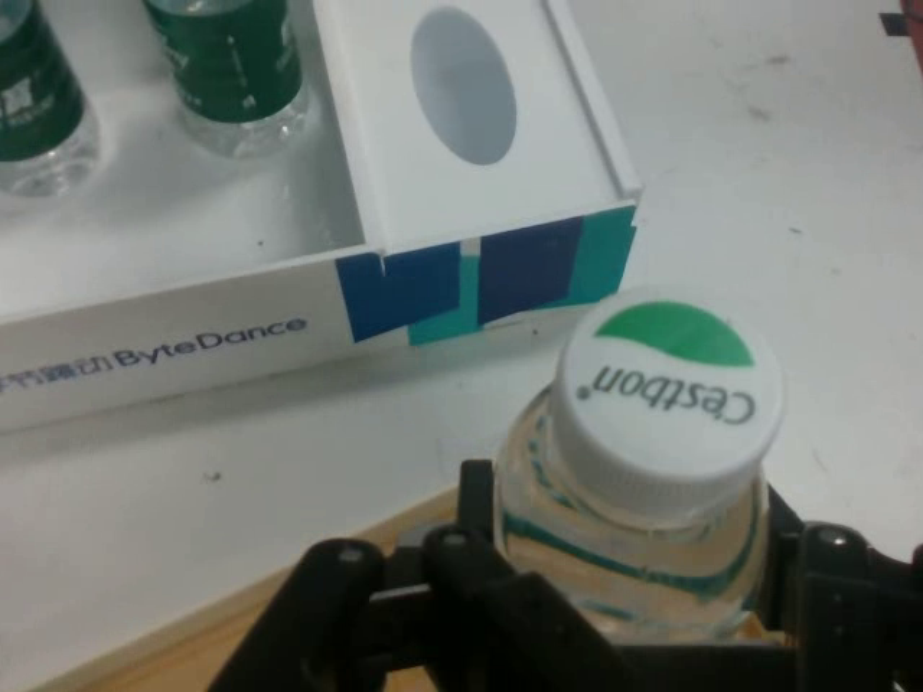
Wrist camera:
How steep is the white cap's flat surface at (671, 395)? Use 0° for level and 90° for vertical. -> 12°
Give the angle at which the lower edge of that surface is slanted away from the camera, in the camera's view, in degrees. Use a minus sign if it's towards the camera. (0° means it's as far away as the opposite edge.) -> -36
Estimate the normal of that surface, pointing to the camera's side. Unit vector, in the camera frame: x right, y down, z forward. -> [-0.04, -0.63, -0.78]
